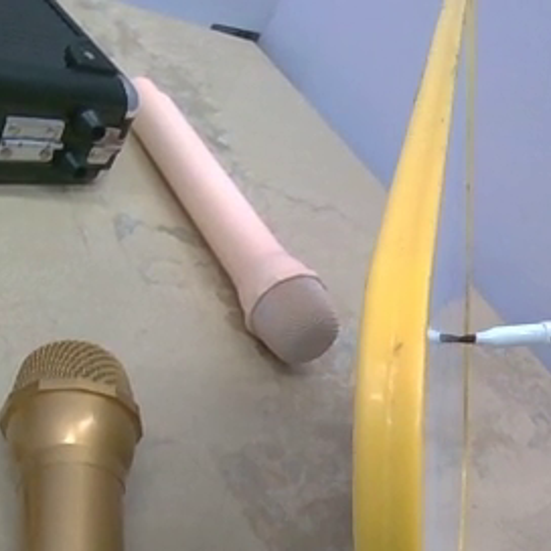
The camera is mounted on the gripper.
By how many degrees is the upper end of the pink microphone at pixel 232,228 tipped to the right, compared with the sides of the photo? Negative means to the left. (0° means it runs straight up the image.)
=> -35
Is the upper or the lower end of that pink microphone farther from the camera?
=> the upper end
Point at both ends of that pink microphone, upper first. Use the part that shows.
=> 130,84 and 321,354
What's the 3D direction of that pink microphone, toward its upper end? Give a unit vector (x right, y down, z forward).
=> (-0.44, -0.62, 0.65)
